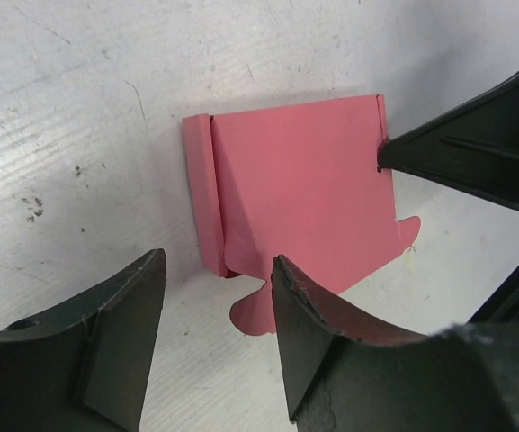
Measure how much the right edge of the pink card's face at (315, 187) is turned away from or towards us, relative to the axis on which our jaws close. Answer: away by 32°
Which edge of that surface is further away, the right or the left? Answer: right
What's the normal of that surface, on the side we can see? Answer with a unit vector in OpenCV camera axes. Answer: x=0.58, y=-0.02, z=-0.81
